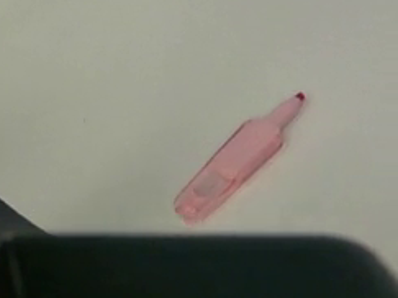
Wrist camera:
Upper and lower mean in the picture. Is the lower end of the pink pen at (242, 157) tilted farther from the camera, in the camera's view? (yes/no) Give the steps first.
Ends: lower (183, 218); upper (304, 93)
Axis, upper to lower (right, down, forward): (-0.65, 0.72, -0.24)
Result: no
